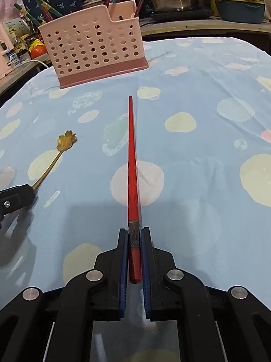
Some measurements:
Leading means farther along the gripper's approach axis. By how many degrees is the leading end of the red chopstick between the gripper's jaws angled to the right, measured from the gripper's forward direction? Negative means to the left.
-2
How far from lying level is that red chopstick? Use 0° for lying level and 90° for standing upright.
4 deg
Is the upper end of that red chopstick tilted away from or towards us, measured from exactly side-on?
away
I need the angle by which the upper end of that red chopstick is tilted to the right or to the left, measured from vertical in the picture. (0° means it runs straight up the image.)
2 deg left
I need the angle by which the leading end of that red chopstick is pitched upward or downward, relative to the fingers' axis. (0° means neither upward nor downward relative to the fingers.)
32 deg up
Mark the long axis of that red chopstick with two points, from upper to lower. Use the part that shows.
(130, 95) and (136, 283)
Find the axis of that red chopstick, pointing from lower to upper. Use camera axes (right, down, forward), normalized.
x=-0.03, y=-0.72, z=0.70
